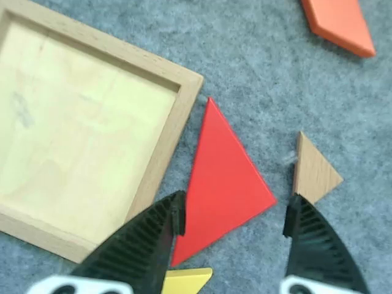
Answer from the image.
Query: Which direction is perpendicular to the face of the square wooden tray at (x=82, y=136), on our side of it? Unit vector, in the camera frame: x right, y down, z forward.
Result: x=-0.03, y=0.04, z=-1.00
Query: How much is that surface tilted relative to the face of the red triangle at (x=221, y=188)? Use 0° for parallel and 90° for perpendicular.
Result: 2 degrees
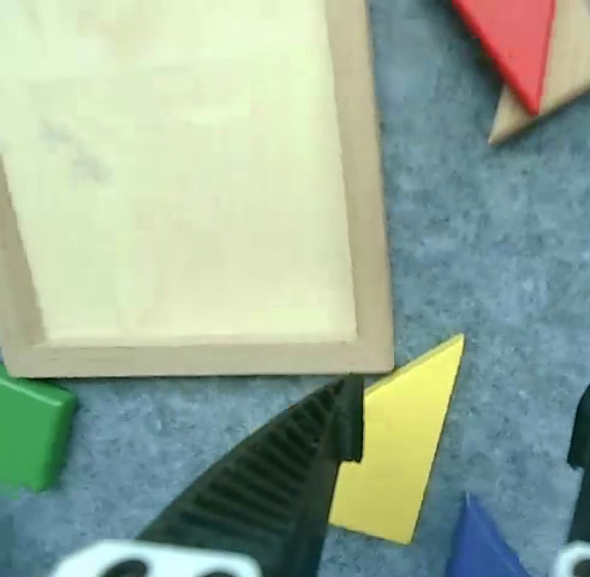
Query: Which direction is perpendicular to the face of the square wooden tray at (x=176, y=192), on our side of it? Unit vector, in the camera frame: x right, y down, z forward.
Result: x=-0.27, y=0.28, z=-0.92
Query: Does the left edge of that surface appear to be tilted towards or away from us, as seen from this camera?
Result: Away
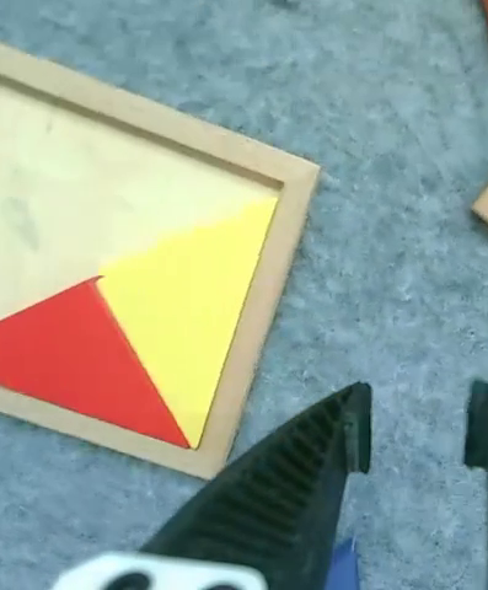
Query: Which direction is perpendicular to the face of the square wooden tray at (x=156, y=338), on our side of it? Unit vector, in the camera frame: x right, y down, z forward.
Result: x=-0.28, y=0.19, z=-0.94
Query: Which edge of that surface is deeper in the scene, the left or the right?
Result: Left
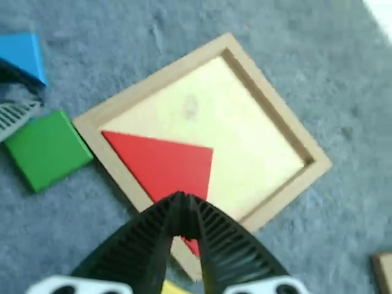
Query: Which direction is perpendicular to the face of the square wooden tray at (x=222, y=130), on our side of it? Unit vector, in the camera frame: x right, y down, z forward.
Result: x=0.18, y=-0.16, z=-0.97
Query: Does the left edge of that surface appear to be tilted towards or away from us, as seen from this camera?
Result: Towards
